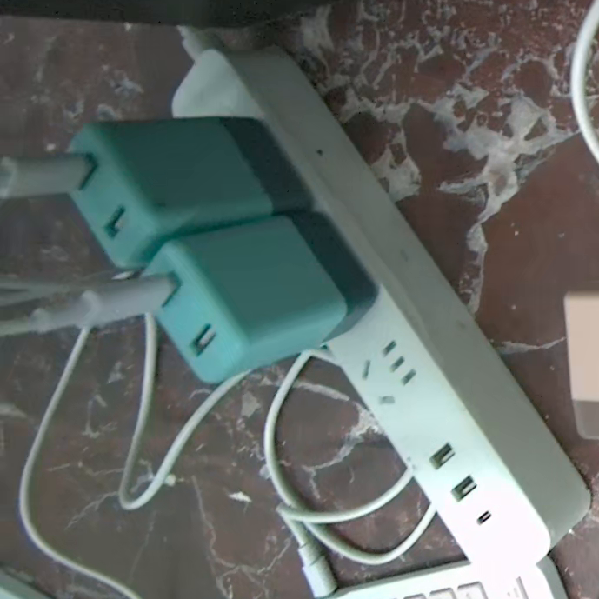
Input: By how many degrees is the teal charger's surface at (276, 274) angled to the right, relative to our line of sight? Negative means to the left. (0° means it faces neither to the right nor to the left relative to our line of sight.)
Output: 24
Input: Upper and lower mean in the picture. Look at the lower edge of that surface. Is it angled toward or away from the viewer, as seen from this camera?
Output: Toward.
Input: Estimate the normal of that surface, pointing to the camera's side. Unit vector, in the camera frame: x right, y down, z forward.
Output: [0.35, -0.52, -0.78]
